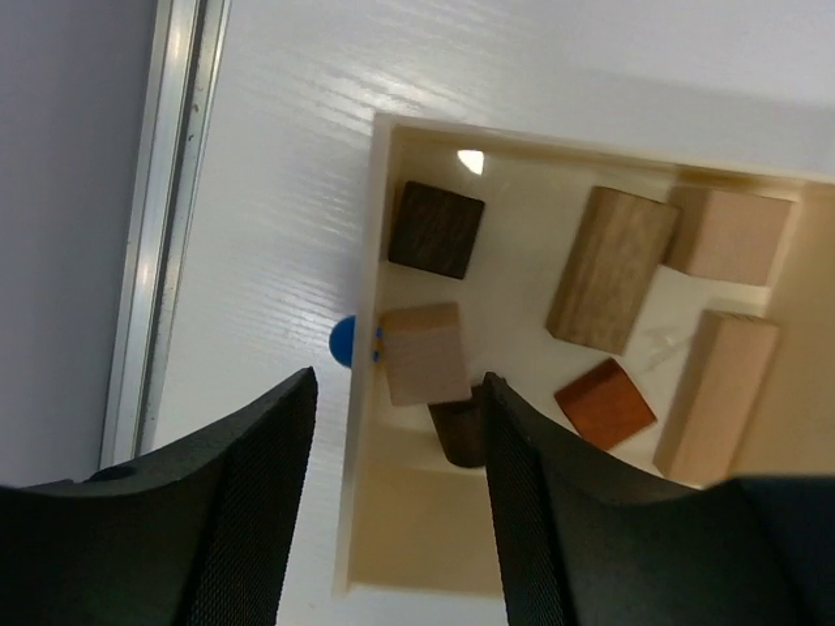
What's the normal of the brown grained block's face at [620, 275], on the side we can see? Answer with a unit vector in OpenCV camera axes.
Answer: [-0.04, 0.31, -0.95]
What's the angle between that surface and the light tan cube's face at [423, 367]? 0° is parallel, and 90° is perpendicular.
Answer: 4°
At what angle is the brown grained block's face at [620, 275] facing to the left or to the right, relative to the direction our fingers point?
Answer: 2° left
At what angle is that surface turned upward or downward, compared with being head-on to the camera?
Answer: 15° down
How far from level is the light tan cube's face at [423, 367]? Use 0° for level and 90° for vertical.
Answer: 3°
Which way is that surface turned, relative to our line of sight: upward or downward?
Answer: down
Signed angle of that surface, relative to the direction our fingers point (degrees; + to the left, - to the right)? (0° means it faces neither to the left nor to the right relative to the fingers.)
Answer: -2
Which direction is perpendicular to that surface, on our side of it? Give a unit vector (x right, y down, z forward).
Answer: [0.03, 0.26, -0.96]
